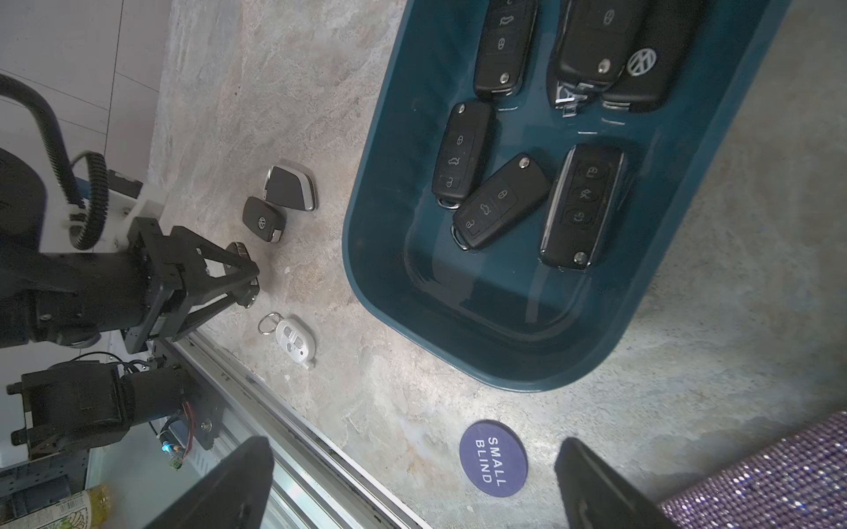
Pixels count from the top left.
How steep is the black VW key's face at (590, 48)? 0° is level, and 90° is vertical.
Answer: 10 degrees
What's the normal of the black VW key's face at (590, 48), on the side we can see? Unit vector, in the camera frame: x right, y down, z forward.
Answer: [-0.46, 0.11, -0.88]
